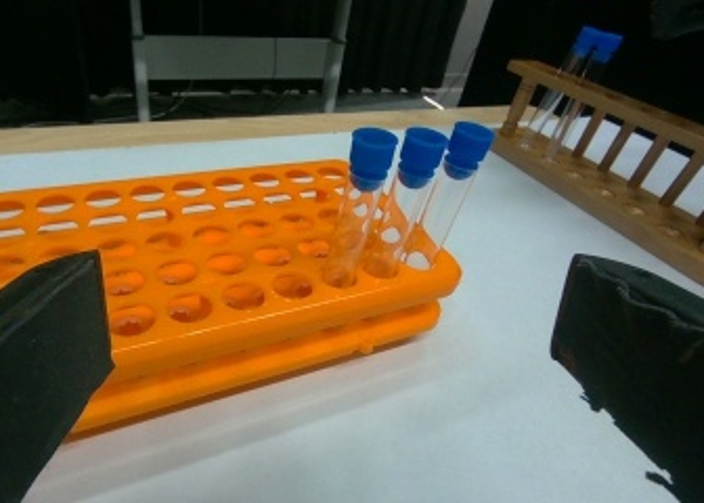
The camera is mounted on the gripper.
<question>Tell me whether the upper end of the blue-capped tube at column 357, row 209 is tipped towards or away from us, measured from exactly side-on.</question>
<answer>Towards.</answer>
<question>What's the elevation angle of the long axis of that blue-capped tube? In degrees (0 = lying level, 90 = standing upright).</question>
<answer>84°.</answer>
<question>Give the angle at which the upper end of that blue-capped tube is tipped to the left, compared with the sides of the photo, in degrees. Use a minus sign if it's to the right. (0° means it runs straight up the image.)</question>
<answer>-15</answer>
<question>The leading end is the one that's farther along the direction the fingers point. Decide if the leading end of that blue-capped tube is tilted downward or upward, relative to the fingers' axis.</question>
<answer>Down.</answer>
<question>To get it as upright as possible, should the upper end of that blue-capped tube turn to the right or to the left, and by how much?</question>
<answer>Turn it left by 1°.</answer>
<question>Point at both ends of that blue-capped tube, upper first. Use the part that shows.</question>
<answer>column 378, row 128 and column 336, row 287</answer>
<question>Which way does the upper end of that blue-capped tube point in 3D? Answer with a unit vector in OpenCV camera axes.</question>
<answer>(0.20, -0.72, -0.67)</answer>
